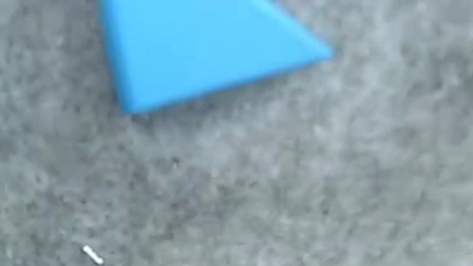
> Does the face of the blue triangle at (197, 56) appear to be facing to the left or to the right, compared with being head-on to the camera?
Right
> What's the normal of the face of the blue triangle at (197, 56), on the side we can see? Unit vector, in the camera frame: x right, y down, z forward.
(0.27, 0.12, -0.95)
